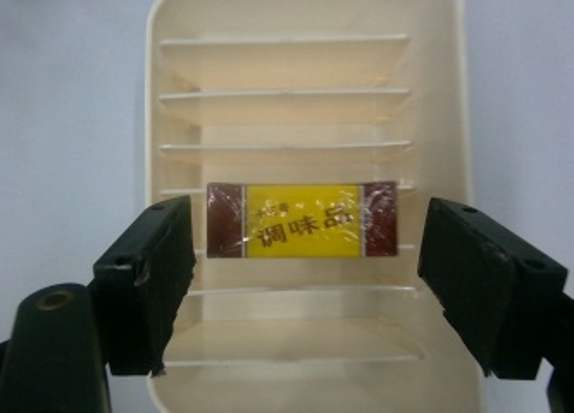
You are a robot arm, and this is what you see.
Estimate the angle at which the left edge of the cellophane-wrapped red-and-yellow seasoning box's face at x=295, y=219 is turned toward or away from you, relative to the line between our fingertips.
1 deg away
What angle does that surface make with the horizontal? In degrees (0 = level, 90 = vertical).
2 deg
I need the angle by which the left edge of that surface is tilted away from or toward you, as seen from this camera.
3 deg toward
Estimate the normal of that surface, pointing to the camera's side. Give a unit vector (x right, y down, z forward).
(0.03, -0.02, -1.00)
